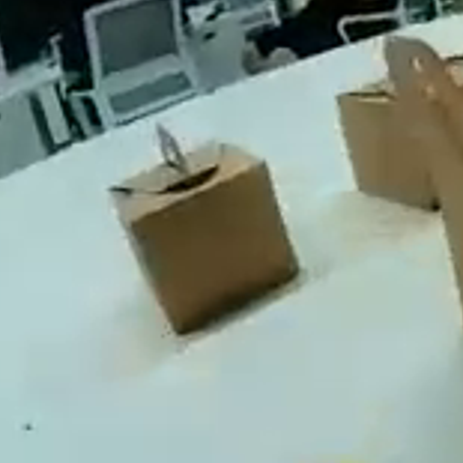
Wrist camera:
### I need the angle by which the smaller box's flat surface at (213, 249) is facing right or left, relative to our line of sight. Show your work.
Normal (right, down, forward): [0.33, 0.28, -0.90]
Result: 18 deg right

